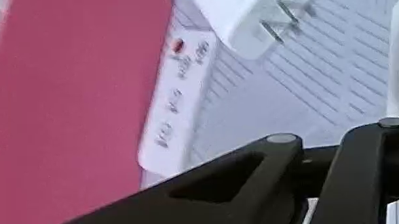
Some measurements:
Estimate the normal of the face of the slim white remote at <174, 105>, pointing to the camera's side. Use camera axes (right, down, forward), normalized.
[-0.67, -0.25, -0.70]

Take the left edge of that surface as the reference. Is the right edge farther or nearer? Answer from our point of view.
Nearer

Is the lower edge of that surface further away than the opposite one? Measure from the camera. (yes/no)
No

